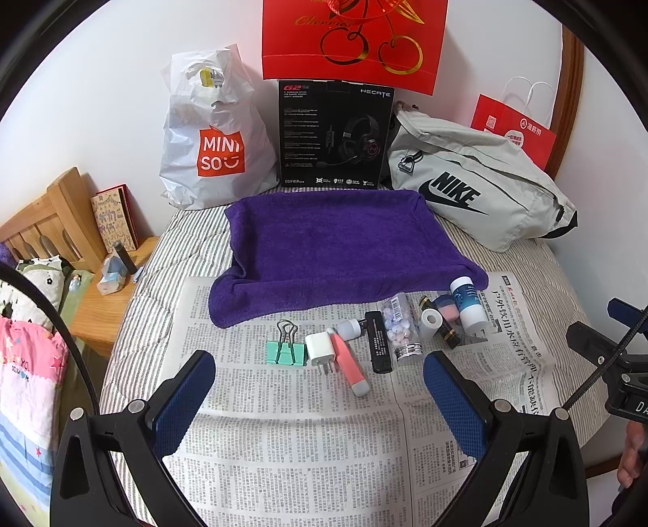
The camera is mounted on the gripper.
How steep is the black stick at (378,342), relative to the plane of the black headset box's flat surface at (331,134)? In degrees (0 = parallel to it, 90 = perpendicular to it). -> 89°
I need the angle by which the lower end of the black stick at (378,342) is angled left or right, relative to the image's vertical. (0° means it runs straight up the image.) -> 10° right
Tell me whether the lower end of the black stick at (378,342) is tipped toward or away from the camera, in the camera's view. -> toward
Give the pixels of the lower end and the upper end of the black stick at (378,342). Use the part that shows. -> (383,374) and (372,310)
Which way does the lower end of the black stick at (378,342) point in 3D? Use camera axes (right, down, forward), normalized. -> [0.05, 0.72, -0.70]
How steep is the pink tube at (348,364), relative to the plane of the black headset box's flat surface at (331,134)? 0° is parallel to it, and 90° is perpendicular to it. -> 71°
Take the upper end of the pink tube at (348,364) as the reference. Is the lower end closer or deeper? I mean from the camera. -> closer
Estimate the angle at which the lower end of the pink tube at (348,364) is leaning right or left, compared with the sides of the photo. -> 25° right
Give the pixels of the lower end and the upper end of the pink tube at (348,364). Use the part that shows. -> (363,395) and (333,332)
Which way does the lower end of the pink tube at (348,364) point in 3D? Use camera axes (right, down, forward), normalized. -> [0.37, 0.68, -0.64]
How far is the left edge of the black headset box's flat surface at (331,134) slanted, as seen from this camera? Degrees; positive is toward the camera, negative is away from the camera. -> 4
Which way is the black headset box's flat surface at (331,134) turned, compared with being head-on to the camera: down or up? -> down
